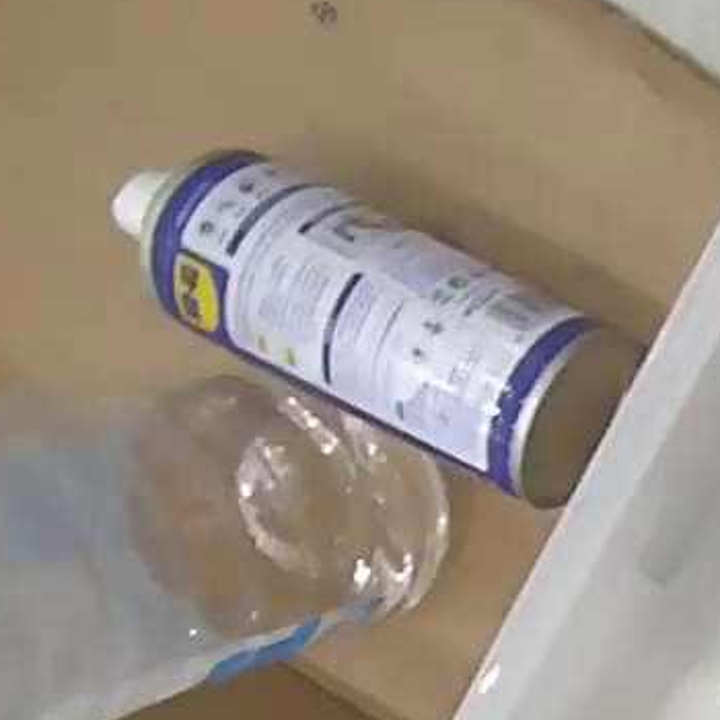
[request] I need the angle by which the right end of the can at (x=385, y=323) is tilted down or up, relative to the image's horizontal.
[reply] 29 degrees down.
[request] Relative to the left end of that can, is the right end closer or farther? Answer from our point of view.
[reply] Closer.
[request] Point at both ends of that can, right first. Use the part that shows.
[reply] (x=600, y=440) and (x=125, y=180)
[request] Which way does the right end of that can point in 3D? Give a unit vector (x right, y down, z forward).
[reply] x=0.73, y=0.42, z=-0.54
